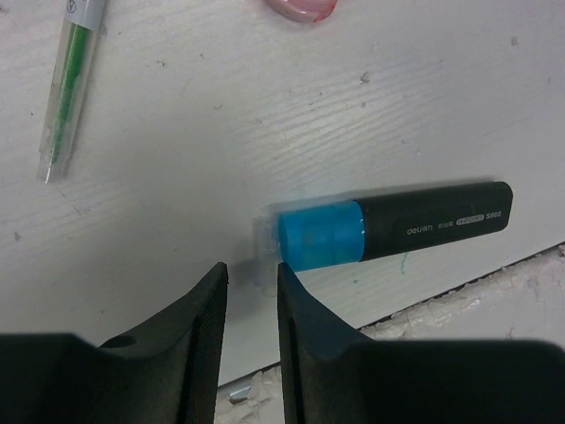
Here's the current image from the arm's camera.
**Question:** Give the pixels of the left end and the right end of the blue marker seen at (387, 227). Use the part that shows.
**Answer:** (279, 246) and (514, 205)

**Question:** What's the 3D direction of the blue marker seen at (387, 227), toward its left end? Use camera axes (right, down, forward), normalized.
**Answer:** (-0.97, 0.16, -0.17)

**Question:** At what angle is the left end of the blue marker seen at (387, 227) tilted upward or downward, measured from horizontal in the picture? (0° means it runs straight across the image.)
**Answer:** 10° down.

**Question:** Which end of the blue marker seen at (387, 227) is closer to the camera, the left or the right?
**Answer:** Left.

